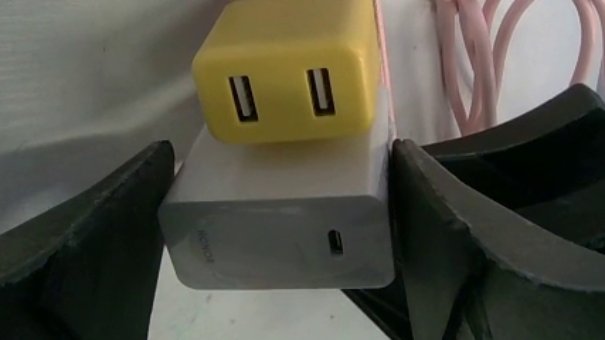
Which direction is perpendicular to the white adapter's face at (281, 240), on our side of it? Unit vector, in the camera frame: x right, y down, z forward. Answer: (-0.09, 0.59, -0.81)
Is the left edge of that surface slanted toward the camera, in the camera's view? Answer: No.
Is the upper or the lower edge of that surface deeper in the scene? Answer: The lower edge.
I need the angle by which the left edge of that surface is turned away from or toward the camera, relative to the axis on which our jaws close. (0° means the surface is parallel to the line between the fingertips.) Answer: 5 deg away from the camera.
